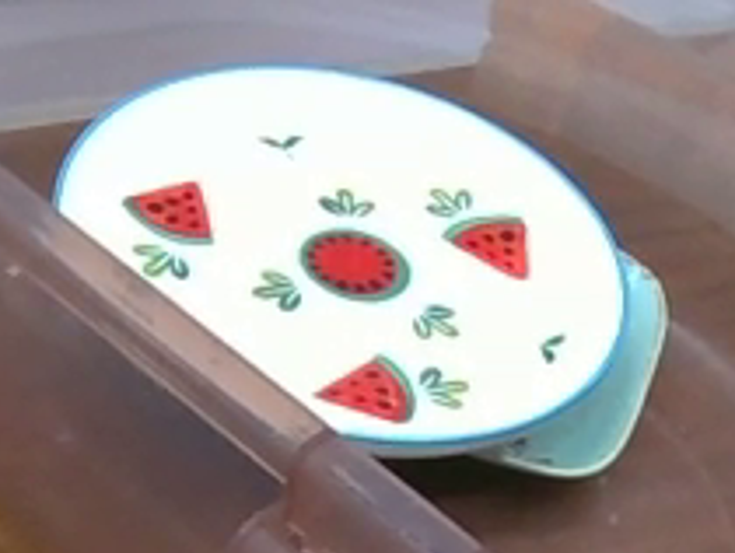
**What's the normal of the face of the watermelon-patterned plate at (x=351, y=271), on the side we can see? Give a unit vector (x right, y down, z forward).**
(0.17, -0.78, -0.60)

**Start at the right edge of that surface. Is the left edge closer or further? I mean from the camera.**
closer

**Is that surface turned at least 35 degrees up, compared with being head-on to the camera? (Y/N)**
Y

